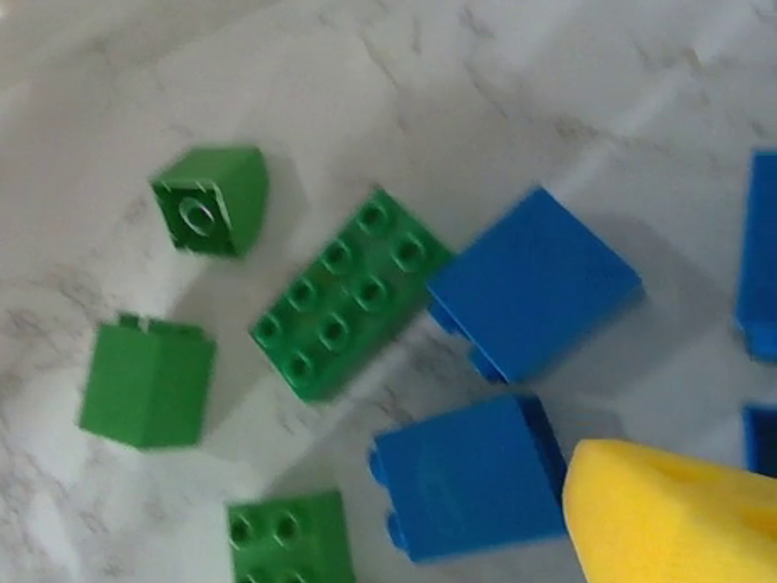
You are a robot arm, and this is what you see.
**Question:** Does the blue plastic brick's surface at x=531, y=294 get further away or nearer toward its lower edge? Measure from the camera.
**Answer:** nearer

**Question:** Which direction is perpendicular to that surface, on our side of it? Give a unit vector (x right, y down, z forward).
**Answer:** x=-0.34, y=-0.15, z=-0.93

